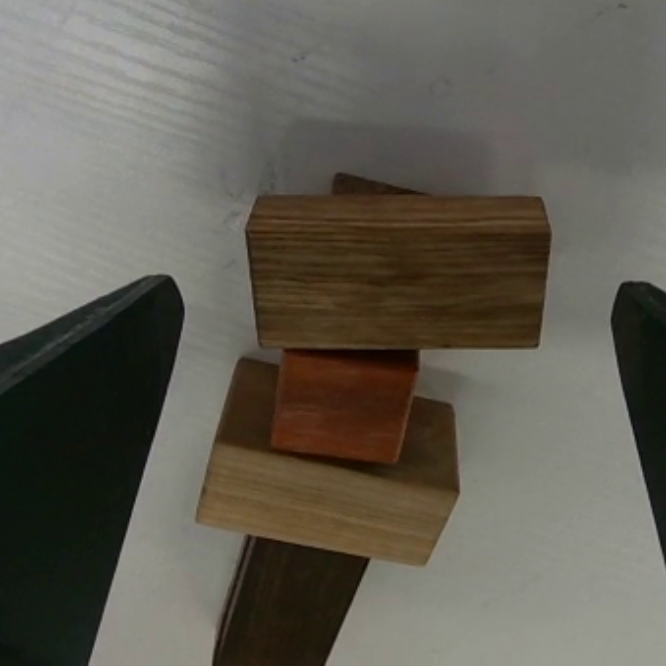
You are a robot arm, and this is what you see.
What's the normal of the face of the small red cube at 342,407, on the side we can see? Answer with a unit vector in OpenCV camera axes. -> x=-0.08, y=0.61, z=-0.79
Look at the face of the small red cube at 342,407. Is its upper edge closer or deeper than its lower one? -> closer
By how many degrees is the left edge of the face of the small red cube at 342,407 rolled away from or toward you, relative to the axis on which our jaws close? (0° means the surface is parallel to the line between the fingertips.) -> 1° toward me
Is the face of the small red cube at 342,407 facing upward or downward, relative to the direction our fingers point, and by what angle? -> 23° upward
